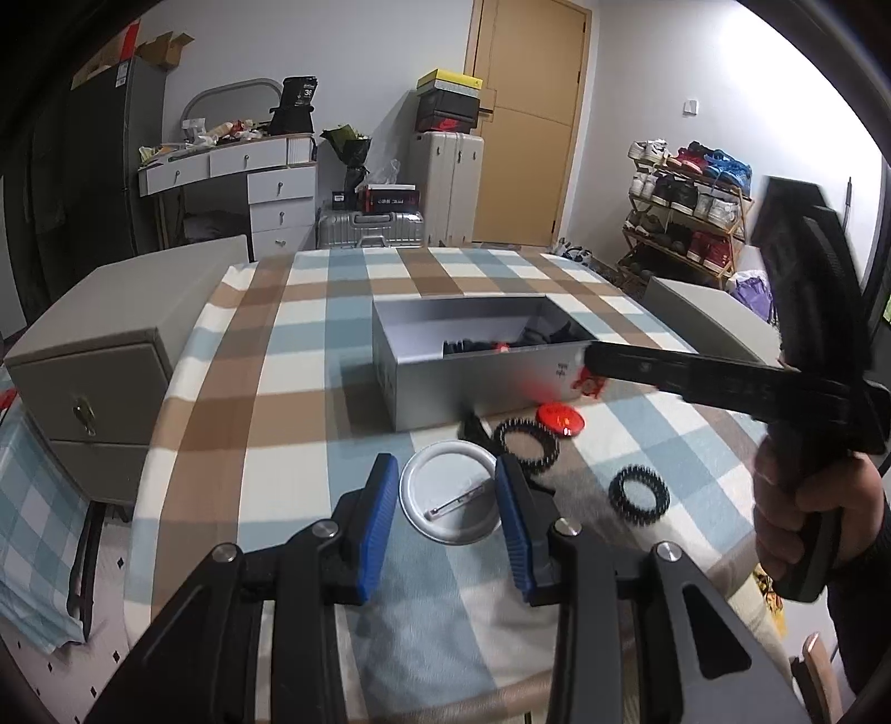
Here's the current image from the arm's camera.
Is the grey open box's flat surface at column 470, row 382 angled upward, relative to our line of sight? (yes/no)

no

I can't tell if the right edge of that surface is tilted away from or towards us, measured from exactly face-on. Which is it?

away from us

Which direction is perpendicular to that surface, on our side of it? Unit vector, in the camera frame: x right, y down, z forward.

x=0.34, y=0.55, z=-0.77

